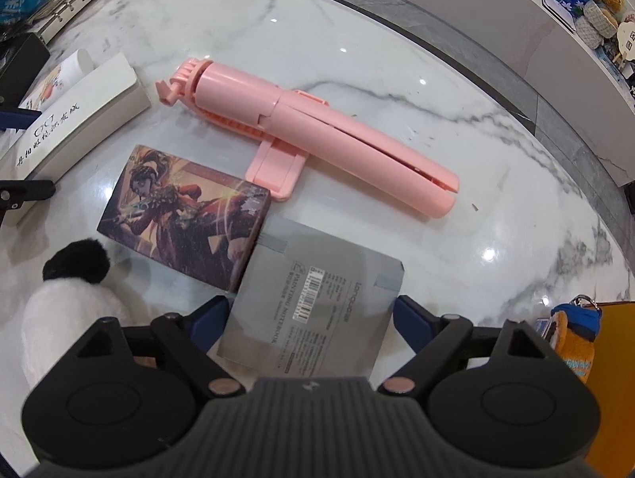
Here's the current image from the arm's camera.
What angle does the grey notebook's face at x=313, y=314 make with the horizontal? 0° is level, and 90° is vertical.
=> 1°.
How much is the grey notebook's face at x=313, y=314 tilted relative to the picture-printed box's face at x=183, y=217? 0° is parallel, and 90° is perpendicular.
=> 2°.
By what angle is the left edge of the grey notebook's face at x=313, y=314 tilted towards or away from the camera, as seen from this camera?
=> 6° towards.
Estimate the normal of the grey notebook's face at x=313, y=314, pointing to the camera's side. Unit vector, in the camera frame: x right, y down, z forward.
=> (0.12, -0.17, -0.98)
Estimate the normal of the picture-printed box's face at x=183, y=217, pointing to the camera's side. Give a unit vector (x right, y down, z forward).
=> (0.14, -0.20, -0.97)
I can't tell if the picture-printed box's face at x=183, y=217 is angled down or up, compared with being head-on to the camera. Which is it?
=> Up.
